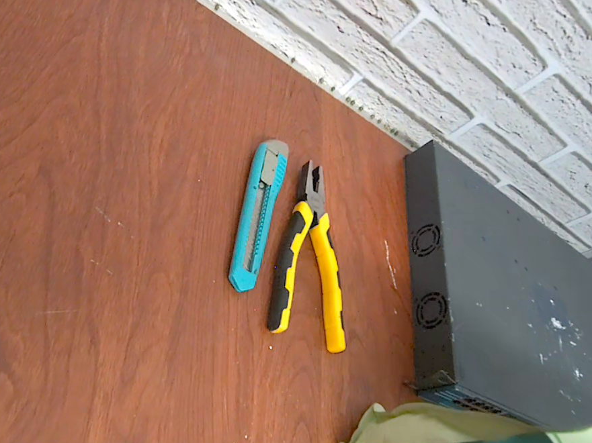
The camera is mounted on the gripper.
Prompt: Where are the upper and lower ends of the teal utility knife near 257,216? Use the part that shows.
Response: 274,139 and 239,291

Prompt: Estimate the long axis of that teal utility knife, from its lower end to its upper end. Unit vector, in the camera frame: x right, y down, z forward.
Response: x=0.15, y=-0.82, z=0.56

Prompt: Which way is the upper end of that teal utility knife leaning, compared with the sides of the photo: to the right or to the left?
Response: Right.

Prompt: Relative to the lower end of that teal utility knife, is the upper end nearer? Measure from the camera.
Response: No.

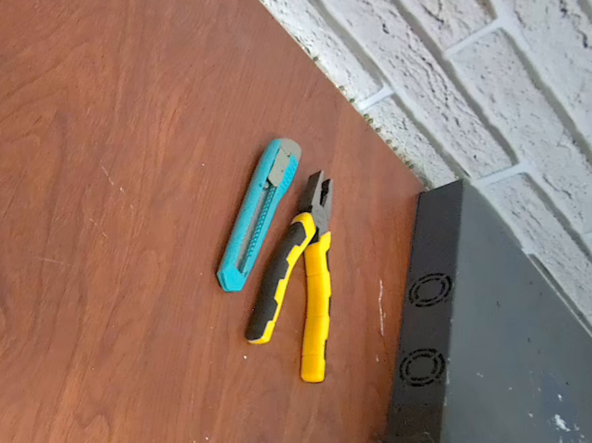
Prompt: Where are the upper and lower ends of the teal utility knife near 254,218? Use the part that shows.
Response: 287,138 and 225,291

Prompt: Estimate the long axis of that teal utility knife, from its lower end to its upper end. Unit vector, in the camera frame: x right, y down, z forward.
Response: x=0.23, y=-0.71, z=0.66

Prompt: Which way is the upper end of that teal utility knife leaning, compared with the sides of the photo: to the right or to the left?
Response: Right.

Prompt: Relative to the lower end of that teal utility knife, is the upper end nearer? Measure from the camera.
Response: No.

